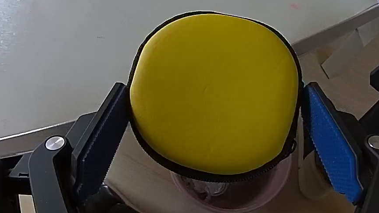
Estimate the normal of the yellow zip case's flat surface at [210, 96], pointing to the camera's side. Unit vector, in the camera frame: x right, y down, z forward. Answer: (-0.06, -0.18, -0.98)
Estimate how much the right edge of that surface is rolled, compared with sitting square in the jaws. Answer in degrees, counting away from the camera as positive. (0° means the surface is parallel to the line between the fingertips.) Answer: 1
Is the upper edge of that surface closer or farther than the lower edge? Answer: farther
